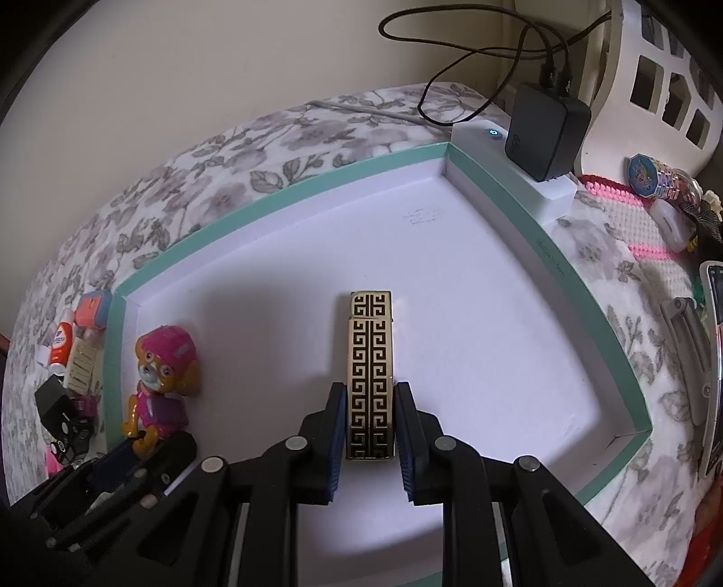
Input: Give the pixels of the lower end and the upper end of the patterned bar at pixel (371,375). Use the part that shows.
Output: (369,459) and (373,291)
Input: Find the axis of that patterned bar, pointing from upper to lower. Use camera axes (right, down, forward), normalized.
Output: x=-0.03, y=0.87, z=-0.48
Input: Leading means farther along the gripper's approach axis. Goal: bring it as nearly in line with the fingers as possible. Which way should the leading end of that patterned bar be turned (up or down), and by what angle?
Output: turn it 51° down
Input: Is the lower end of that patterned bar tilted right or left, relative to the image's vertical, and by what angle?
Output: 1° left
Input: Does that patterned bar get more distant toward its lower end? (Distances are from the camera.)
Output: nope
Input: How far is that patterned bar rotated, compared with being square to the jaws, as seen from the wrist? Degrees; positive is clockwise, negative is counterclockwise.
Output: 2
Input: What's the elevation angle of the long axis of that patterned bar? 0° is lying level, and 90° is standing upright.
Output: 1°
